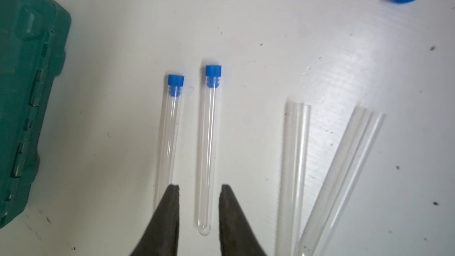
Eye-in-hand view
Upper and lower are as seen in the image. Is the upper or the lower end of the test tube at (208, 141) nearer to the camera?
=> The upper end.
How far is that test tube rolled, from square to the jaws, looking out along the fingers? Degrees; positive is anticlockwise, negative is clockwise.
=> -4
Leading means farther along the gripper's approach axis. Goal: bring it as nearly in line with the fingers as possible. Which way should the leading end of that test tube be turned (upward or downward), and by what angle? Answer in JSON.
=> {"turn": "down", "degrees": 65}
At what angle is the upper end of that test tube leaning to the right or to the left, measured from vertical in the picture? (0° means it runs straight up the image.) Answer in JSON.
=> {"direction": "right", "degrees": 3}
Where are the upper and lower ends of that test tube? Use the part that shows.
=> (213, 64) and (203, 235)
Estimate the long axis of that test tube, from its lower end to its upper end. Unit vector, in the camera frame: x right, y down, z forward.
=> [0.08, -0.97, -0.21]
